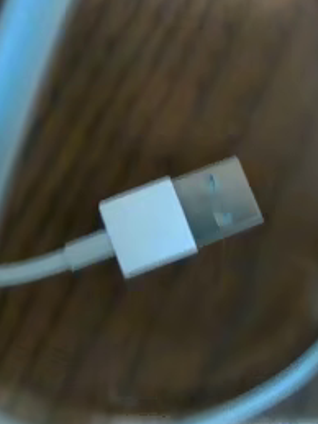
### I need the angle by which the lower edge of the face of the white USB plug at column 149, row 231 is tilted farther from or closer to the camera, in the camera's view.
6° farther from the camera

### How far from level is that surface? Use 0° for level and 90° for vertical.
4°

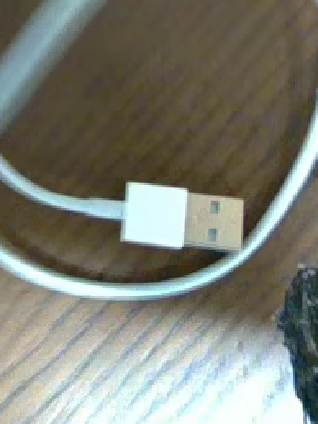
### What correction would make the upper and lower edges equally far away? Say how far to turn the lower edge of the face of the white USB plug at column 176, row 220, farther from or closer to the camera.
turn it 9° closer to the camera

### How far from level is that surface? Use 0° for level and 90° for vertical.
5°

